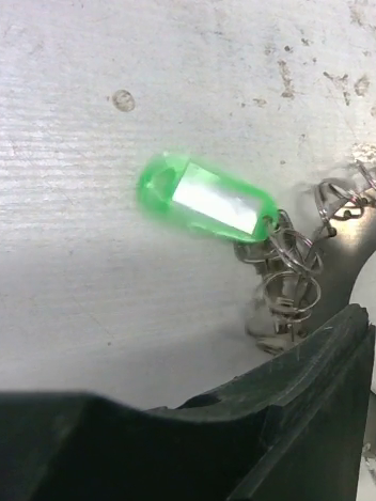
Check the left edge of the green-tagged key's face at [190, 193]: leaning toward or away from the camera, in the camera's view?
toward the camera
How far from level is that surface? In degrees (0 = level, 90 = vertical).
3°
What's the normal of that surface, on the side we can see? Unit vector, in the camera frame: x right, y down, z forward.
[0.21, 0.01, -0.98]
